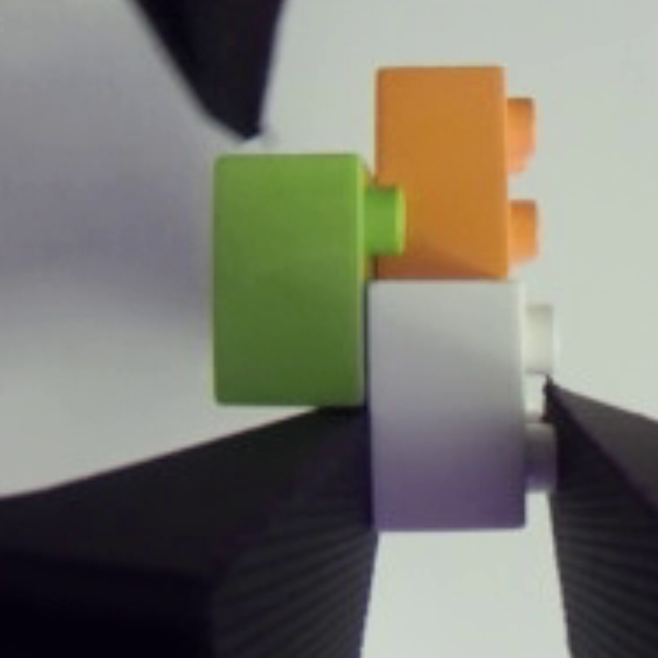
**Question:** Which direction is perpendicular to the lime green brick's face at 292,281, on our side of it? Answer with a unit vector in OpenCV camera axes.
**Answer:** (-0.14, 0.03, -0.99)

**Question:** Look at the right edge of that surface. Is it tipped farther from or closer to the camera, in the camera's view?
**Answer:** closer

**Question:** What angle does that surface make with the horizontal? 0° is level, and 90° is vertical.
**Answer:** 37°

